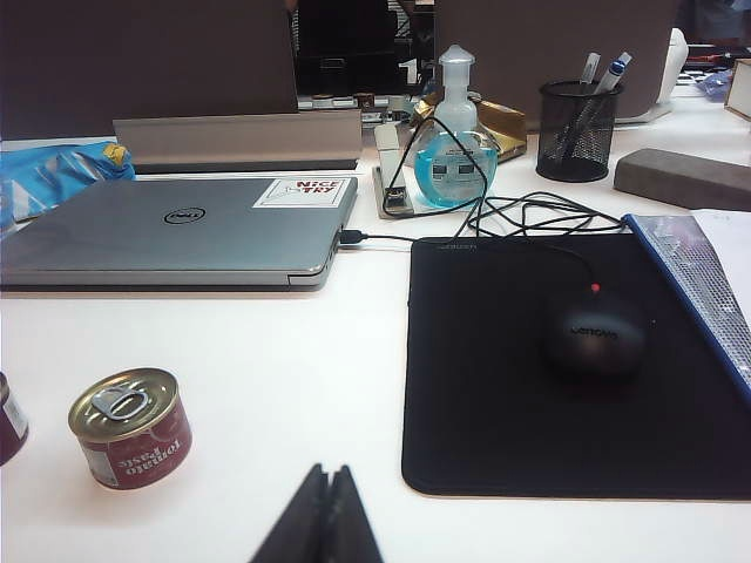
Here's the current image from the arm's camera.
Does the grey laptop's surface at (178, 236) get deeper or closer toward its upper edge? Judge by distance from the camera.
deeper
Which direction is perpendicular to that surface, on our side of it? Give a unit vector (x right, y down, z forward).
[-0.06, -0.86, -0.51]
